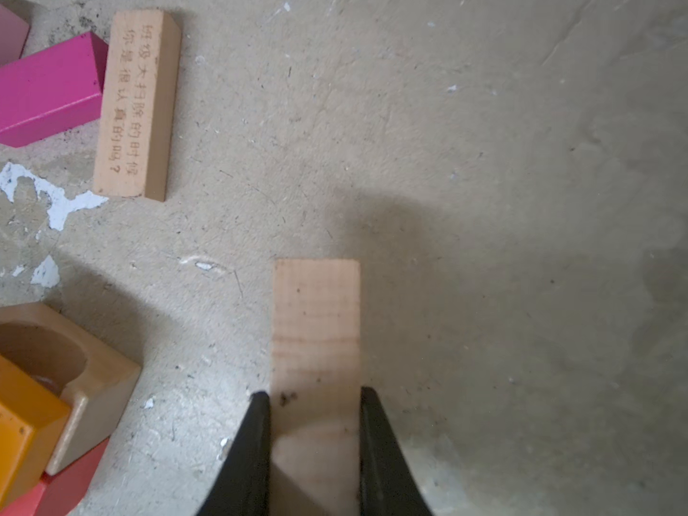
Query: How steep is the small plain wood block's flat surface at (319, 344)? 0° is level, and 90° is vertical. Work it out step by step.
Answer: Normal (right, down, forward): (0.07, -0.09, -0.99)
Up: (-0.04, 0.00, -1.00)
Result: 8 degrees
